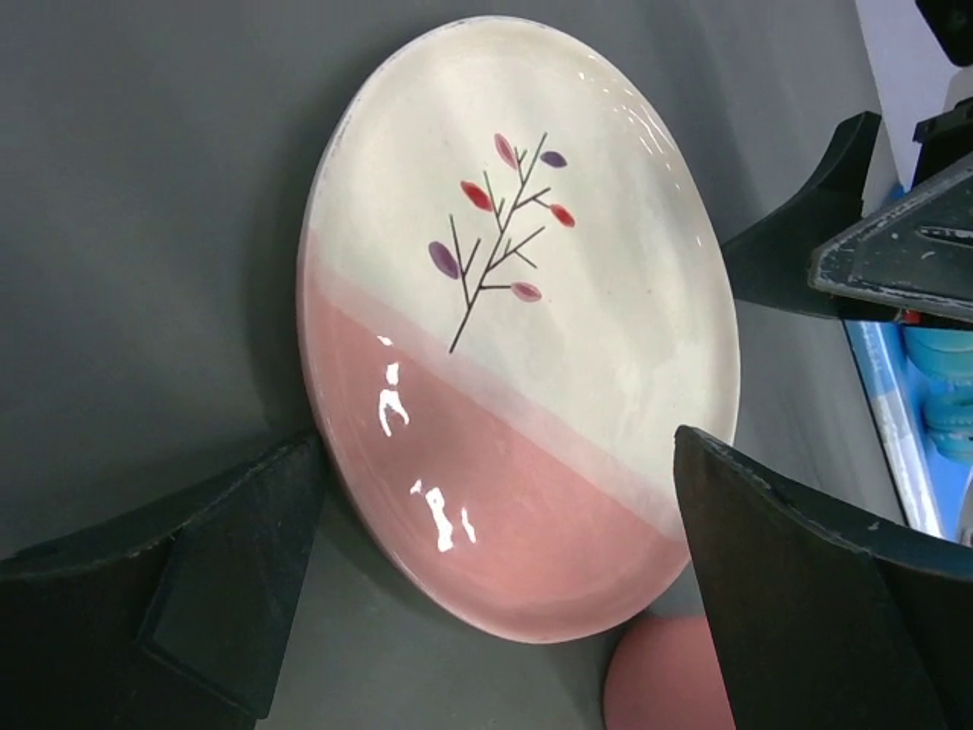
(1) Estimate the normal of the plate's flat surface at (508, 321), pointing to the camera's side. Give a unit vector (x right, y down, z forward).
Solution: x=0.66, y=-0.09, z=-0.75
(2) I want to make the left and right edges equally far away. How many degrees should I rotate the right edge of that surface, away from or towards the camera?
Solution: Turn it 44 degrees towards the camera
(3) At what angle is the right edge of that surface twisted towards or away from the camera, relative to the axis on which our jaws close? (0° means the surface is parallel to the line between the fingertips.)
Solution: 43 degrees away
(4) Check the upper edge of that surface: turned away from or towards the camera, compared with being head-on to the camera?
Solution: Away
